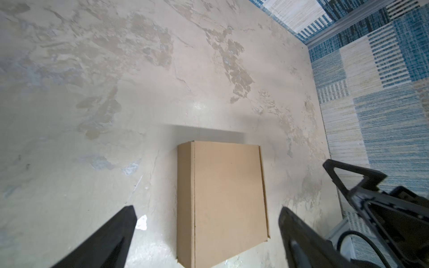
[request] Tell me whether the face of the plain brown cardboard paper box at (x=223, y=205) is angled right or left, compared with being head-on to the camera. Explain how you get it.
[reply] Normal (right, down, forward): [0.59, -0.18, -0.78]
Result: right
